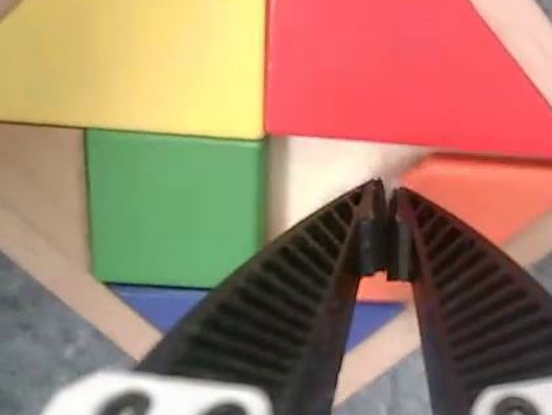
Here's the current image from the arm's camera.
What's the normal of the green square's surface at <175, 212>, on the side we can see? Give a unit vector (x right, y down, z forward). (-0.19, 0.42, -0.89)
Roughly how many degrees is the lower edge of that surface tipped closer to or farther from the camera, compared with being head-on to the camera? 27 deg farther from the camera.
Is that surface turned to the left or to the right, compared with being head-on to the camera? To the left.
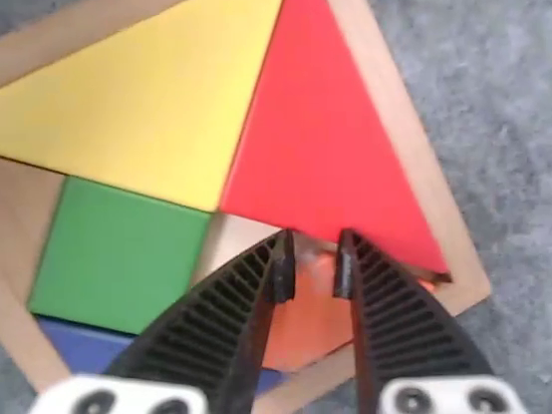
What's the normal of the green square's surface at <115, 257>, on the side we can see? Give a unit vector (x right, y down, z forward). (0.07, 0.19, -0.98)
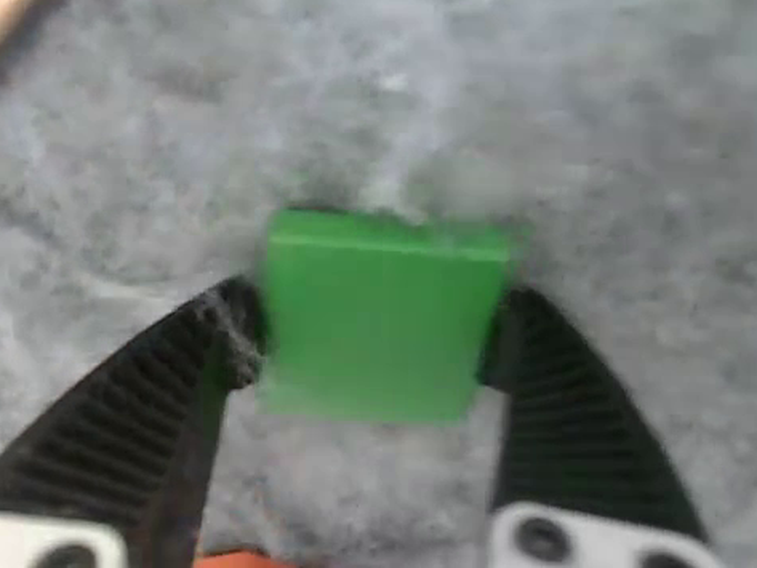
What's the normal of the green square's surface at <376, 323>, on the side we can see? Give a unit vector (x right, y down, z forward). (0.02, 0.59, -0.80)
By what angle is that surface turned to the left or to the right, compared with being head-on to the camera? 2 deg to the right.
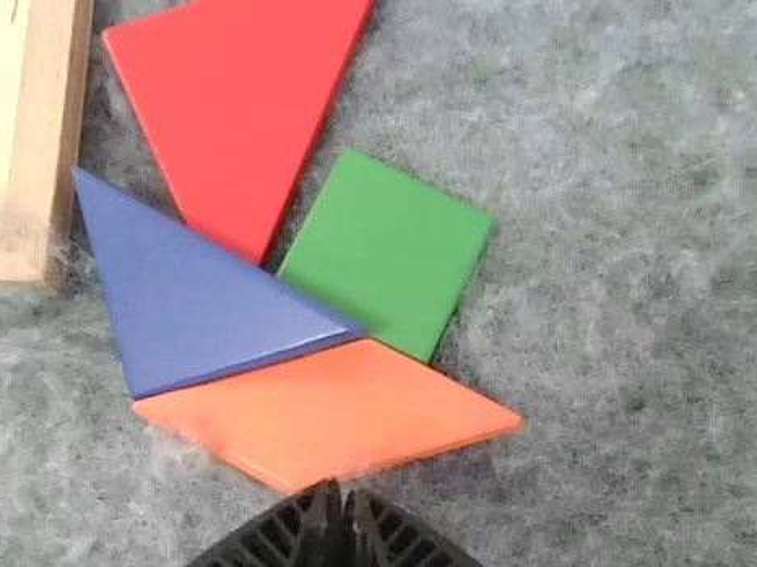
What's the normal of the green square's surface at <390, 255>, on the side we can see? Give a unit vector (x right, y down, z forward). (0.02, -0.33, -0.94)
